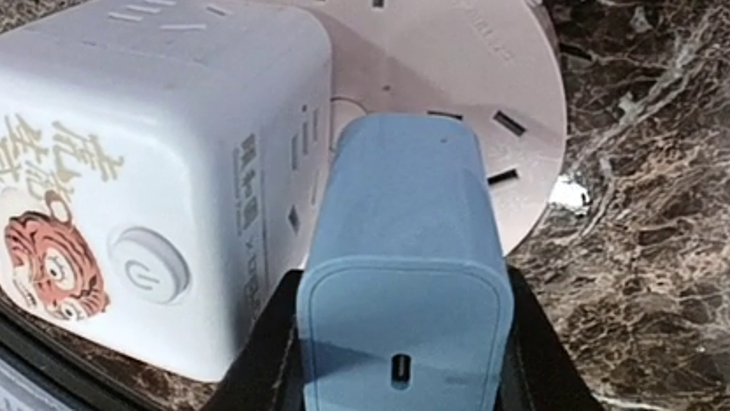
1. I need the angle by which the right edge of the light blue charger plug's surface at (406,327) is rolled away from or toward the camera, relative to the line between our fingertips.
0°
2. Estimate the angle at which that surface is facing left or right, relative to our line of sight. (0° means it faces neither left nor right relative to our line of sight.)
0°
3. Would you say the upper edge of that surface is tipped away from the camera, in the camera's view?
no
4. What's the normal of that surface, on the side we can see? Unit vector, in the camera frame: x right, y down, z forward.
[-0.07, 0.51, -0.86]
